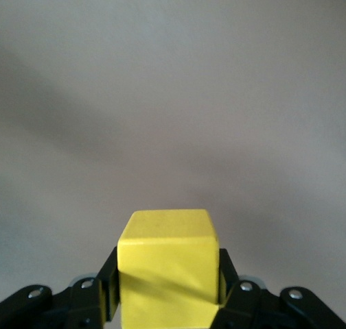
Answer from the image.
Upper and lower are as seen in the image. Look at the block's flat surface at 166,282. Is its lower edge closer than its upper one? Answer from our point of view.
No.
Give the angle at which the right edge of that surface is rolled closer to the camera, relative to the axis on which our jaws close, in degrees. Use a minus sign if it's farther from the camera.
-1
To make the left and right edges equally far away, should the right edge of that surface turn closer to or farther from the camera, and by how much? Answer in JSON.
{"turn": "farther", "degrees": 4}
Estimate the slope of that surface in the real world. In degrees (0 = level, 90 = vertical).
9°.
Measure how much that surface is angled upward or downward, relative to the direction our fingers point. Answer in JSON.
{"direction": "down", "degrees": 1}
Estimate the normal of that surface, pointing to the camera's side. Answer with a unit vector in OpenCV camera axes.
(-0.05, 0.13, -0.99)
